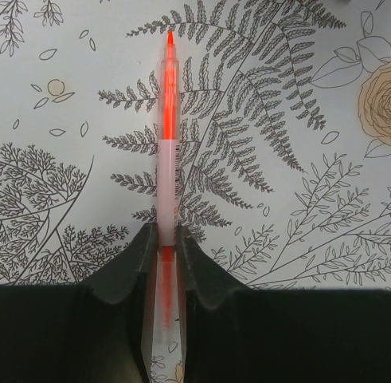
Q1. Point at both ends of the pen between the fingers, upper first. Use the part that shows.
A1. <170, 29> and <165, 327>

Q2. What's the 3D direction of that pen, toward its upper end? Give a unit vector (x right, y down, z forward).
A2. [0.03, -0.98, -0.18]

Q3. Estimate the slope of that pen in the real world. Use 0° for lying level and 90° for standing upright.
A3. 0 deg

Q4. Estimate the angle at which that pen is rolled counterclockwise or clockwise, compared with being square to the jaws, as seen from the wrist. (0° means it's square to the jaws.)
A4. clockwise by 1 deg

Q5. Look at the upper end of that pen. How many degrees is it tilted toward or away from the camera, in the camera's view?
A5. toward by 10 deg

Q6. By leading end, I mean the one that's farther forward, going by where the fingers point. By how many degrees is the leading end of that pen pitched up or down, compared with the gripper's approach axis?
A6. up by 51 deg

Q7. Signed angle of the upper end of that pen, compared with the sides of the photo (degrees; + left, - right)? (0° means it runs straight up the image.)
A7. -1

